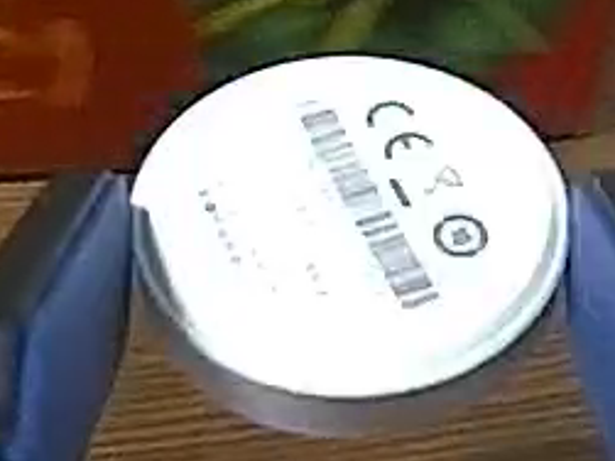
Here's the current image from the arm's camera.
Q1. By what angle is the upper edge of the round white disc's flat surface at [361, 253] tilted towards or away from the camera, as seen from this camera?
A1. Away by 38°.

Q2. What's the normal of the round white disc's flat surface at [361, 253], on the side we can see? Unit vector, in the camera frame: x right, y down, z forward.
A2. x=-0.01, y=-0.63, z=-0.78

